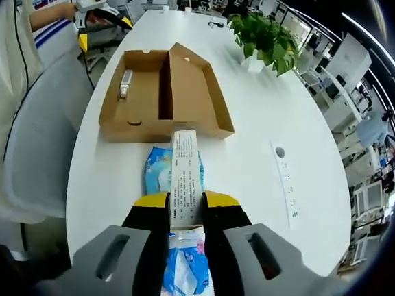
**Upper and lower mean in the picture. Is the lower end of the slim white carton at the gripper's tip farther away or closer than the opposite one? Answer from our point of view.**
Closer

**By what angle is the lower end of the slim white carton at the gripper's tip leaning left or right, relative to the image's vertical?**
1 degree right

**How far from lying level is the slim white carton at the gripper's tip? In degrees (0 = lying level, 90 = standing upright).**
17 degrees

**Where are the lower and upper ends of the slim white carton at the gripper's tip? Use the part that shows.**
[186, 232] and [185, 129]

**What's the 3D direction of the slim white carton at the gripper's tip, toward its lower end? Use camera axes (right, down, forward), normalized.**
[0.07, 0.73, -0.68]

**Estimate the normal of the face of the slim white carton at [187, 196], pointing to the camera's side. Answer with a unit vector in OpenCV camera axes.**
[0.01, -0.69, -0.72]

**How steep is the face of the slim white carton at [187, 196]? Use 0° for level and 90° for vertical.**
22 degrees

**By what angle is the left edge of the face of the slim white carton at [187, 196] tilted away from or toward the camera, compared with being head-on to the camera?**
2 degrees away from the camera

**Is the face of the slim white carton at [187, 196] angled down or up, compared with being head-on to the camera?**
Up

